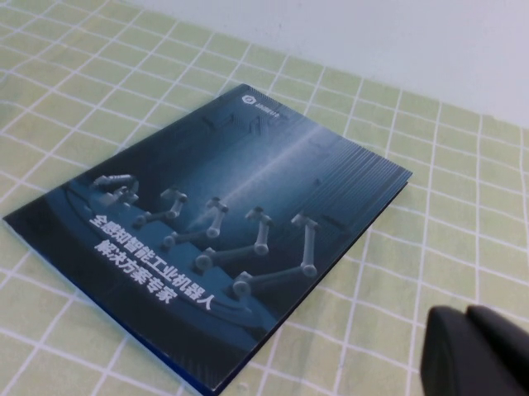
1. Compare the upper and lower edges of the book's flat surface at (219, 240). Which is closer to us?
lower
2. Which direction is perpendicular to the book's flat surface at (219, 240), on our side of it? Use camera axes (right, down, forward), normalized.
[0.18, -0.68, -0.71]
